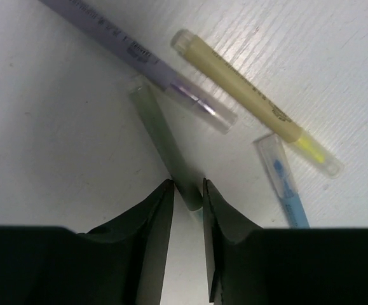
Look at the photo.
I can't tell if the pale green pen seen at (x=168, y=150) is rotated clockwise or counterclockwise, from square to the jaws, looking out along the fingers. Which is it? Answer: counterclockwise
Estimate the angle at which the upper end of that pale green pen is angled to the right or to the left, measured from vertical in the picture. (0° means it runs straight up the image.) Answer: to the left by 27 degrees
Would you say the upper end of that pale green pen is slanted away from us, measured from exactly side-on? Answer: no
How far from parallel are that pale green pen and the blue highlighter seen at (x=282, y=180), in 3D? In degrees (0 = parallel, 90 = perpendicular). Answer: 6 degrees
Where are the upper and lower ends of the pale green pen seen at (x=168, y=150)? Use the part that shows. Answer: (x=137, y=88) and (x=199, y=209)
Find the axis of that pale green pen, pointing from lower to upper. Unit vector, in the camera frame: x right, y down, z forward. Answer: [-0.40, -0.84, -0.37]
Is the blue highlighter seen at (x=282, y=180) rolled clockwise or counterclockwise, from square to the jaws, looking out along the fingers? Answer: counterclockwise
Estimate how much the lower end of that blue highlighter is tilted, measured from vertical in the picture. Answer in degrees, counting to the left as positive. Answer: -21
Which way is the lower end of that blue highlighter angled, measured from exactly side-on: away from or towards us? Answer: away from us
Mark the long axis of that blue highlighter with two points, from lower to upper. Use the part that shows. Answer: (x=301, y=229) and (x=264, y=135)
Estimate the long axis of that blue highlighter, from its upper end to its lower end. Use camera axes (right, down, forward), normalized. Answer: [0.45, 0.85, 0.28]
